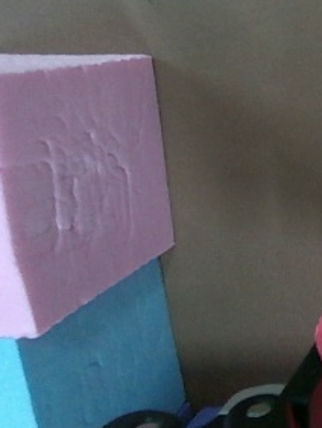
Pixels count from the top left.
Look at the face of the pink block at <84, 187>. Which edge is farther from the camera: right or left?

Right.

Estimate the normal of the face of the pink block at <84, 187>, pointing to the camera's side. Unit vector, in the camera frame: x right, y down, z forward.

(0.85, 0.05, -0.53)

